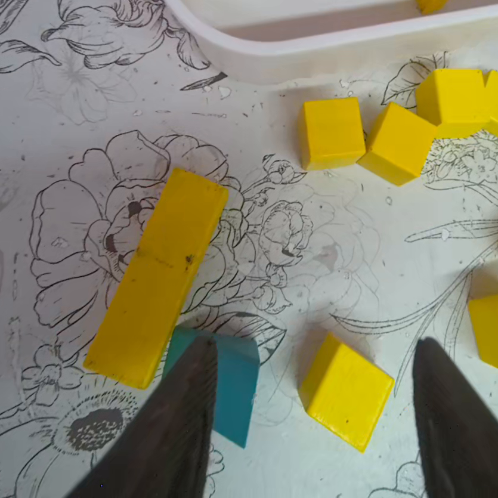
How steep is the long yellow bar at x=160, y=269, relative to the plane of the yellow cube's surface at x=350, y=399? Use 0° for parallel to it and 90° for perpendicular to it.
1 degree
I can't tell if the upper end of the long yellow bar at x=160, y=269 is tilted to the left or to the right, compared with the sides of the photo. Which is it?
right
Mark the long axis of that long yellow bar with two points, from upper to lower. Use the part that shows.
x=199, y=175 and x=114, y=381
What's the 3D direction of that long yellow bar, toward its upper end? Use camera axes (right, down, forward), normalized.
[0.34, -0.94, 0.02]
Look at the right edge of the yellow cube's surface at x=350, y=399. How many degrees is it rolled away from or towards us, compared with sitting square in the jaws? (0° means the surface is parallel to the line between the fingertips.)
8 degrees away
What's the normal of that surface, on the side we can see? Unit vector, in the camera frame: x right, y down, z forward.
[-0.02, -0.01, -1.00]
